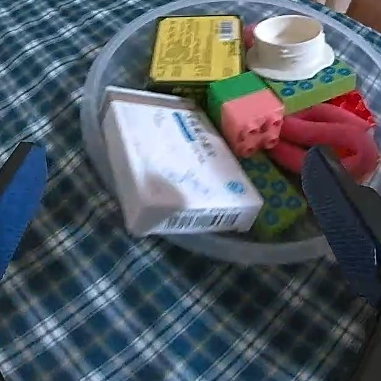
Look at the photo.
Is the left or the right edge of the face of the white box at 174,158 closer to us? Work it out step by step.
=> Normal (right, down, forward): x=0.33, y=-0.70, z=-0.64
Result: Left.
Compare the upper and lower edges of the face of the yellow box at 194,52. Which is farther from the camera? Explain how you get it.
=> Normal (right, down, forward): x=-0.12, y=-0.34, z=-0.93
Result: Upper.
